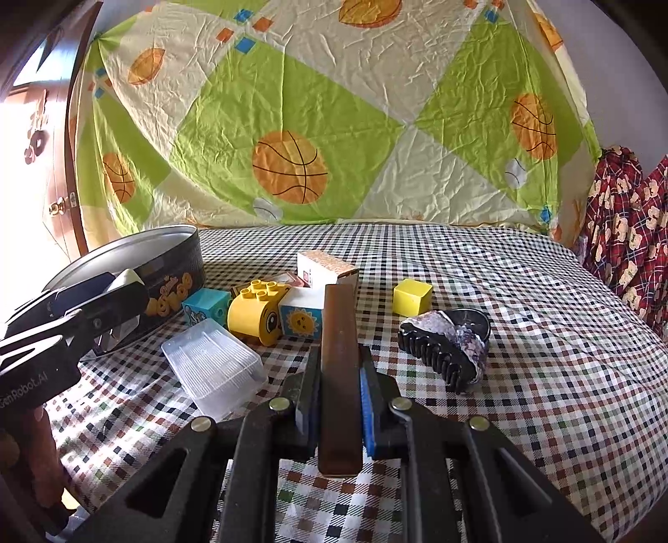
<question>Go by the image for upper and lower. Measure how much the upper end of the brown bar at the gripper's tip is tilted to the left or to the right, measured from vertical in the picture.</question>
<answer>1 degree left</answer>
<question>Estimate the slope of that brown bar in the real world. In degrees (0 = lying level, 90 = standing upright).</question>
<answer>14 degrees</answer>
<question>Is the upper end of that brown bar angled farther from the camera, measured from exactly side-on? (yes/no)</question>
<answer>yes</answer>
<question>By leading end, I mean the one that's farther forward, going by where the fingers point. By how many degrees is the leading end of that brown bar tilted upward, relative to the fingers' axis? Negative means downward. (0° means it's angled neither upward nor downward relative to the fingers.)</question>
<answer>27</answer>
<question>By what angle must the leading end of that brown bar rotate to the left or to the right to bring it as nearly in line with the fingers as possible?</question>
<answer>turn it 1 degree right</answer>
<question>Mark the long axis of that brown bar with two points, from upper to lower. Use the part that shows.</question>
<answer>column 338, row 284 and column 342, row 477</answer>
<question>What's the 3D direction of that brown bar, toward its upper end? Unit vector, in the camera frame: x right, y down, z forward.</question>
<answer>x=0.00, y=-0.62, z=0.79</answer>
